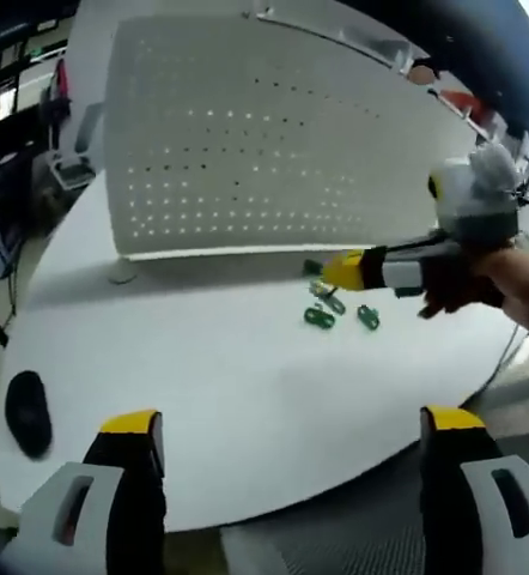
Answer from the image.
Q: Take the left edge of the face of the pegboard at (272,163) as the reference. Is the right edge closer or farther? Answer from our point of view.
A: Farther.
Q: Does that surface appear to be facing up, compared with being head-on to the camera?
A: Nope.
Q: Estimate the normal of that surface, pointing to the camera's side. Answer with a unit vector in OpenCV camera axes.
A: [0.29, 0.68, -0.67]
